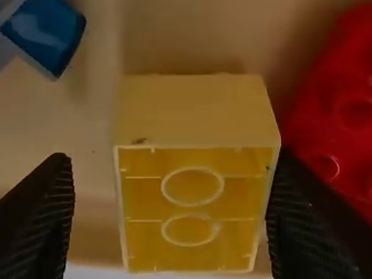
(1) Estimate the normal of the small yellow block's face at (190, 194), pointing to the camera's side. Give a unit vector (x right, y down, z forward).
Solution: [0.02, 0.73, -0.68]
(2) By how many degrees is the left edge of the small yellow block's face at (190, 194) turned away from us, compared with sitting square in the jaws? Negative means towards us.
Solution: 1
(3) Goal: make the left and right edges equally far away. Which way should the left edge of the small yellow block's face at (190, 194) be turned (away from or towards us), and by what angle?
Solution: Turn it 3° away from us
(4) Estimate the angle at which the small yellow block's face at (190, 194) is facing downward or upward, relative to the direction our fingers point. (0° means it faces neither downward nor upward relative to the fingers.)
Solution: 5° downward
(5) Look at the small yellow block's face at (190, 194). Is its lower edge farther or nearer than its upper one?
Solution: Farther
